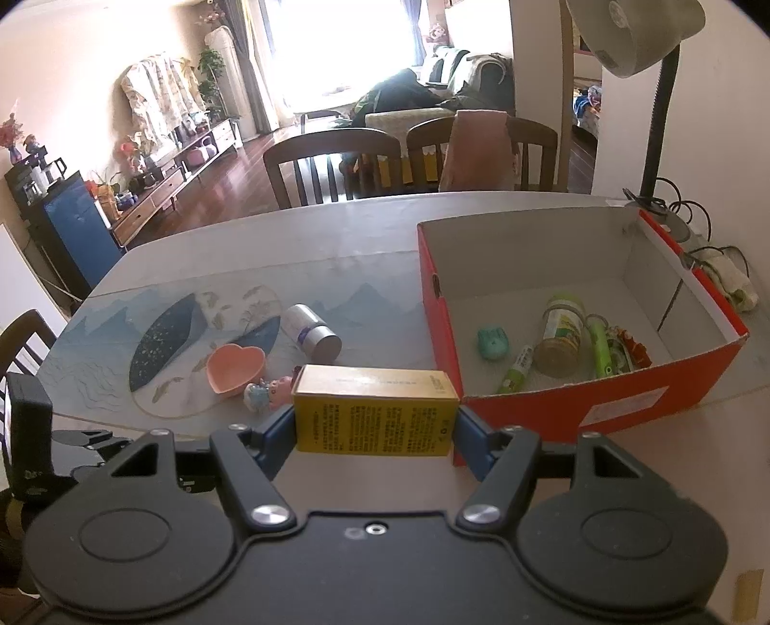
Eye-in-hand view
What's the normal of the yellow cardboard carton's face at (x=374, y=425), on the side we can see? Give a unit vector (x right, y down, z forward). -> (0.06, 0.21, -0.97)
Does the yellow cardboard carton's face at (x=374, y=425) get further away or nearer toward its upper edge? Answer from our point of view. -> nearer
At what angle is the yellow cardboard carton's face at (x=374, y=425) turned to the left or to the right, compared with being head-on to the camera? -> right by 2 degrees
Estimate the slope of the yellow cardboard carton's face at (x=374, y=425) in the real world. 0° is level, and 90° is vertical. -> 59 degrees
